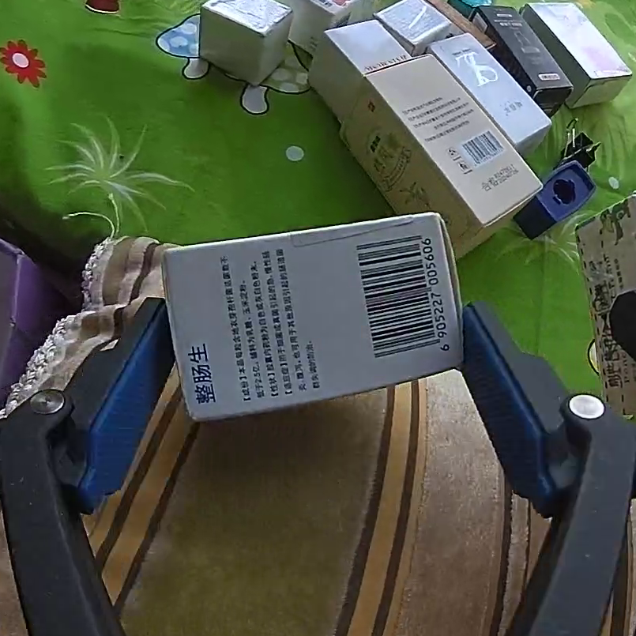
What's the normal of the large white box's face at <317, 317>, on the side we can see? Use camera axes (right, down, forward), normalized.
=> [0.16, 0.01, -0.99]
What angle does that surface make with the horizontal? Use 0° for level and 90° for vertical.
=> 16 deg.
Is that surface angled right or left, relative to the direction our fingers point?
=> Right.
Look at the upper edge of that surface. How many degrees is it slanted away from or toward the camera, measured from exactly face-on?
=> 0 deg.
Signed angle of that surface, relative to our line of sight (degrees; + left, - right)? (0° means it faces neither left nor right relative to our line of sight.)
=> -9
